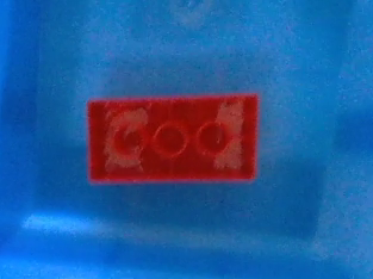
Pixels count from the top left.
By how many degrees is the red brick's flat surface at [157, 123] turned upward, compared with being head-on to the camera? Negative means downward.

-3

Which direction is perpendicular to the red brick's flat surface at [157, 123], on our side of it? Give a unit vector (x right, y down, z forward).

(0.02, 0.09, -1.00)

